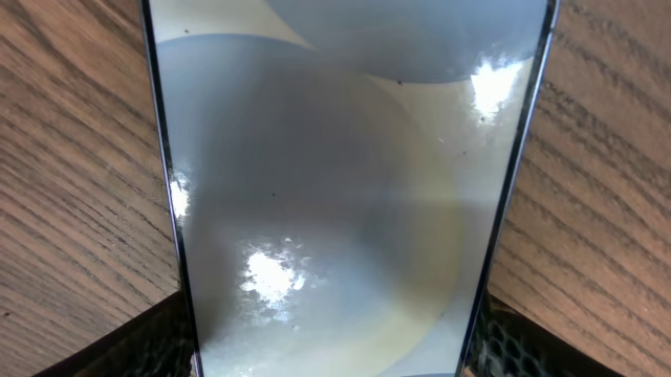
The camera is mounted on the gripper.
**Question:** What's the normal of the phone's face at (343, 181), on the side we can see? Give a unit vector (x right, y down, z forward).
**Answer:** (0.04, 0.34, -0.94)

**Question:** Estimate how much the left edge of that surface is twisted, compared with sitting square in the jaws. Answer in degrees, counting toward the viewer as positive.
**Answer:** 2

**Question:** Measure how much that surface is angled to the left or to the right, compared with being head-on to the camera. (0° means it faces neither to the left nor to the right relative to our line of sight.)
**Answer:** 3 deg right

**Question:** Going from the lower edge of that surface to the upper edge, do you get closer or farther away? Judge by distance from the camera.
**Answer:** closer

